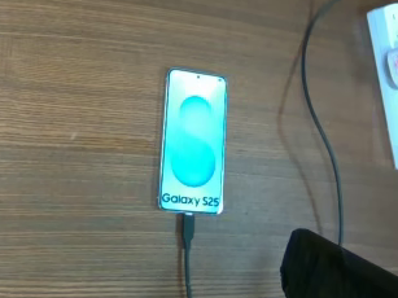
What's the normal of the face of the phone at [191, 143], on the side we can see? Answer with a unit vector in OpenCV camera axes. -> (0.48, -0.04, -0.88)
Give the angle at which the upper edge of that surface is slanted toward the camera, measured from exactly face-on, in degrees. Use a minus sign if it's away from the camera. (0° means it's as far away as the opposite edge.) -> -3
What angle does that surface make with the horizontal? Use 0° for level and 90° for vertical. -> 2 deg.
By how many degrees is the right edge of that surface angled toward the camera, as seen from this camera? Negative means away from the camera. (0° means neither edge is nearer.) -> -27
